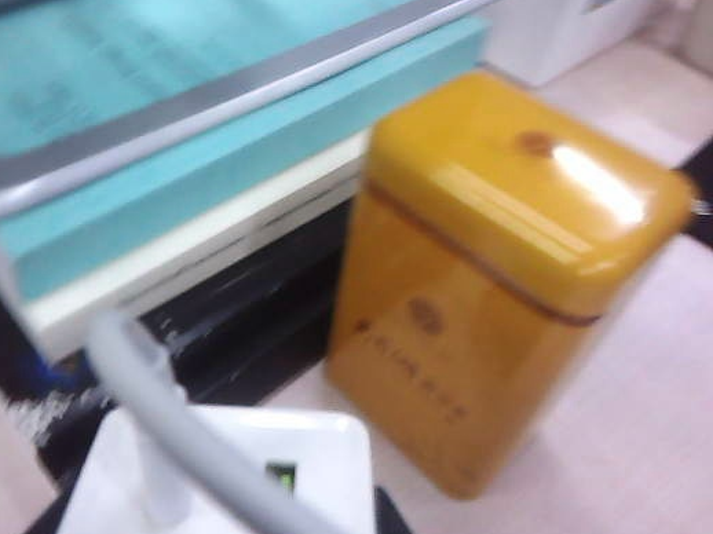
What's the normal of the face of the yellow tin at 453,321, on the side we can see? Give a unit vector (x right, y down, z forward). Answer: x=-0.69, y=0.48, z=-0.55
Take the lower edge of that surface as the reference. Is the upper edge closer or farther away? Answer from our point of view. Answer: Closer
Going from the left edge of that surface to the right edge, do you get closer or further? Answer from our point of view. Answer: Closer
